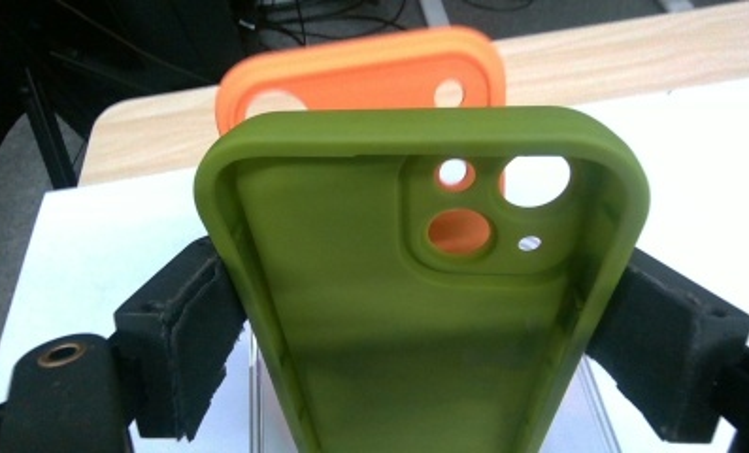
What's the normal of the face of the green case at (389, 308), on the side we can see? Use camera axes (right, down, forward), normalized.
(-0.03, 0.51, -0.86)
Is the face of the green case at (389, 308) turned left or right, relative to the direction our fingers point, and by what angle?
left by 2 deg
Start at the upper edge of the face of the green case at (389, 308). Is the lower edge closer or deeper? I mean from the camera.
deeper
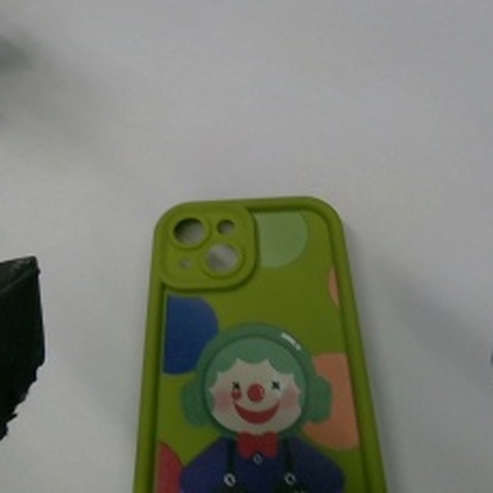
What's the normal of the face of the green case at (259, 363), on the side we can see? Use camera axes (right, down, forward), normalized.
(-0.03, -0.51, -0.86)
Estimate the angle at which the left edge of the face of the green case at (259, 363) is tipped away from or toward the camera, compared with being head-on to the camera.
0 deg
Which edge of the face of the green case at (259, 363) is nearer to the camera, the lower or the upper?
lower
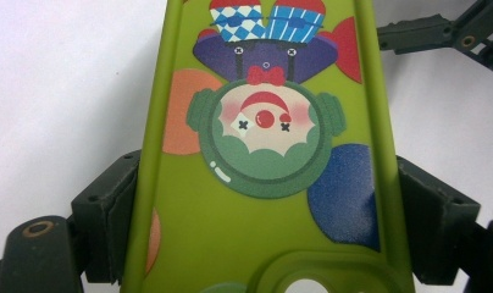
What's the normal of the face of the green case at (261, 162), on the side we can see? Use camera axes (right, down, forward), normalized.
(0.03, -0.30, -0.95)
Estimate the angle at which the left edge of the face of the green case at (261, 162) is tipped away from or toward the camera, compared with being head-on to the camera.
toward by 5 deg
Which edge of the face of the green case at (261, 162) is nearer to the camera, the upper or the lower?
lower
